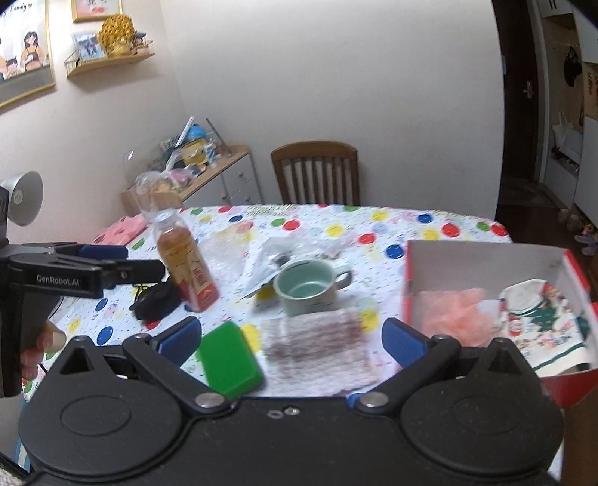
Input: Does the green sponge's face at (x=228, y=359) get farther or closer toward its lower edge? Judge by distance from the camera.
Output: closer
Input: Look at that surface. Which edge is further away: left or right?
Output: the left edge
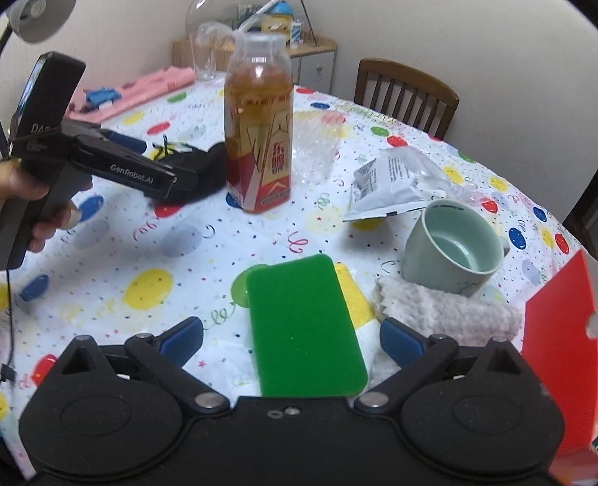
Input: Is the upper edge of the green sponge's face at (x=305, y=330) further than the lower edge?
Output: yes
